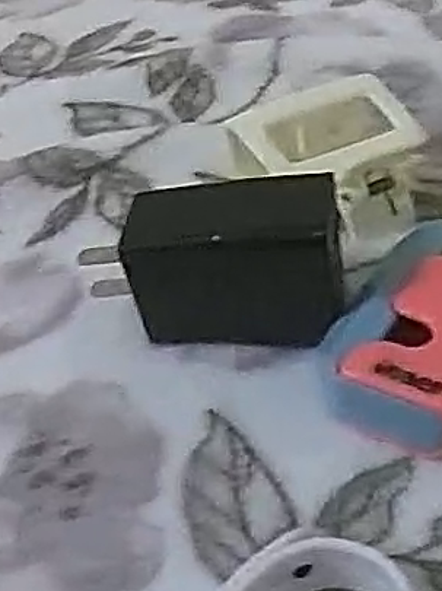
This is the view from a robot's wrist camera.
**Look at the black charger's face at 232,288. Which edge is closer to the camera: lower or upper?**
the upper edge

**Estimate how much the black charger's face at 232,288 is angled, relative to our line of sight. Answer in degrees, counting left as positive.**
13

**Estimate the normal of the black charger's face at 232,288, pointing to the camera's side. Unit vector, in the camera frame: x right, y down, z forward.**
x=-0.17, y=0.66, z=-0.73

